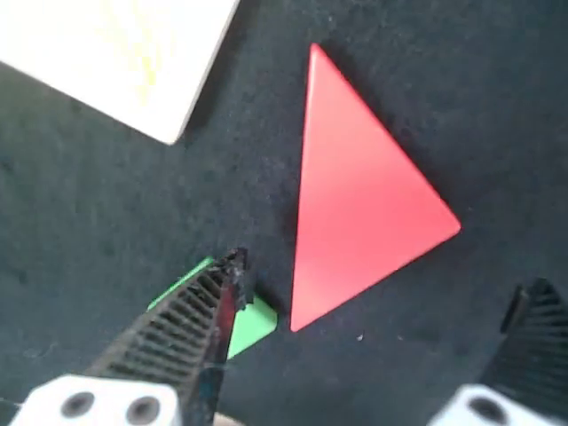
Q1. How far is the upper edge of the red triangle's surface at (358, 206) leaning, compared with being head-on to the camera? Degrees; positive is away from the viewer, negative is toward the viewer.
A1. -27

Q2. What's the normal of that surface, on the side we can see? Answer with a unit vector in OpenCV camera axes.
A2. x=-0.05, y=0.46, z=-0.89

